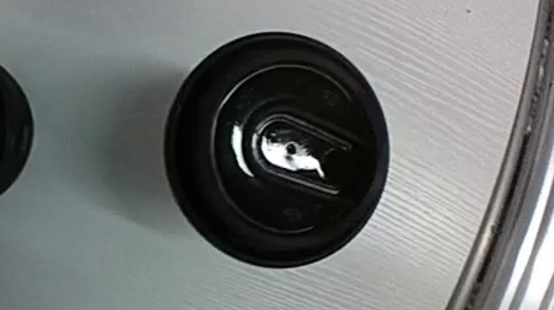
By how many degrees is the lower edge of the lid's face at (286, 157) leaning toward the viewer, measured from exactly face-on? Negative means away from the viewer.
3
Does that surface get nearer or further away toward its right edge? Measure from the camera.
further away
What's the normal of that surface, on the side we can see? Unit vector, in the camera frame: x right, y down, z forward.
(0.23, -0.05, -0.97)
